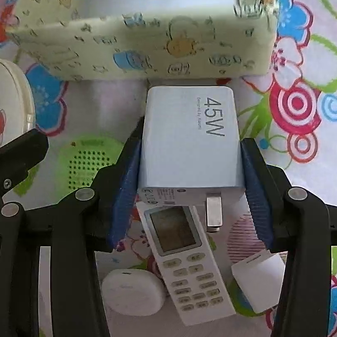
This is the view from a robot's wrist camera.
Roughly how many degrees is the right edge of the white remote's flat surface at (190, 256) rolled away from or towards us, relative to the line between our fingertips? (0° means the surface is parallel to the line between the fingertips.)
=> 5° towards
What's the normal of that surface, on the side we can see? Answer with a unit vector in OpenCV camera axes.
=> [-0.16, -0.04, -0.99]
